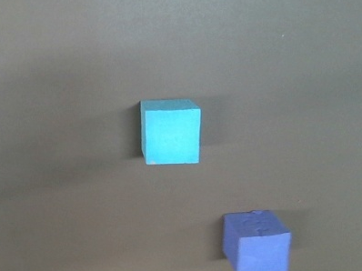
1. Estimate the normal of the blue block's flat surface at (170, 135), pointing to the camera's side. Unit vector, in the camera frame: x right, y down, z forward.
(0.16, 0.28, -0.95)
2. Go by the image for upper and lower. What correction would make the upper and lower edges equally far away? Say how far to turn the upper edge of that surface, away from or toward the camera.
Turn it 17° away from the camera.
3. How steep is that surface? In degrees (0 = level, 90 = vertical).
1°.
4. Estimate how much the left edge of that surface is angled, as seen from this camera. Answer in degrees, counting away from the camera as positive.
-8
